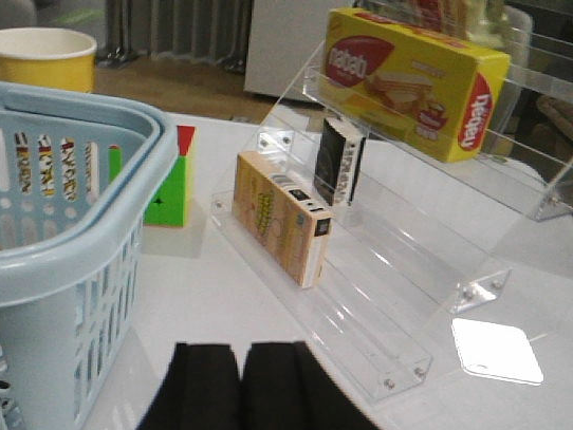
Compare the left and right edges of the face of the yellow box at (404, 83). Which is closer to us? right
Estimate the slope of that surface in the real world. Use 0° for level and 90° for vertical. 89 degrees
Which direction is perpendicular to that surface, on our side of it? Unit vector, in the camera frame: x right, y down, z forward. x=-0.84, y=0.19, z=-0.51
